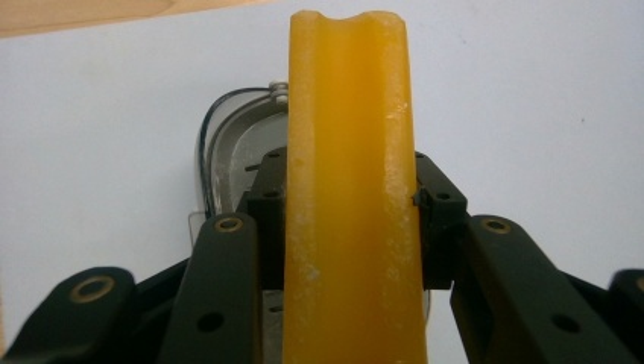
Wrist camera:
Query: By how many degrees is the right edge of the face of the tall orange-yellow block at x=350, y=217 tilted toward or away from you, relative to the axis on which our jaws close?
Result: 0 degrees
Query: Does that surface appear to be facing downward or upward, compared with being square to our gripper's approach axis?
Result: Up
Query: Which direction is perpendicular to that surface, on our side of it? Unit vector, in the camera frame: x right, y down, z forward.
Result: (0.00, -0.22, -0.98)
